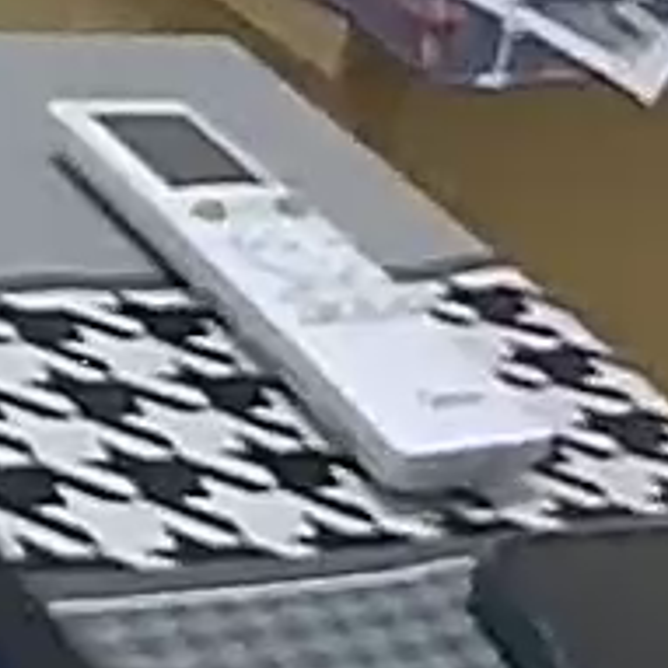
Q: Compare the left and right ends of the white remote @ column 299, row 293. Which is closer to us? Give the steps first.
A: Ends: left column 67, row 91; right column 522, row 500
Axis, right to left (right, down, forward): [-0.57, -0.49, 0.66]
Result: The right end
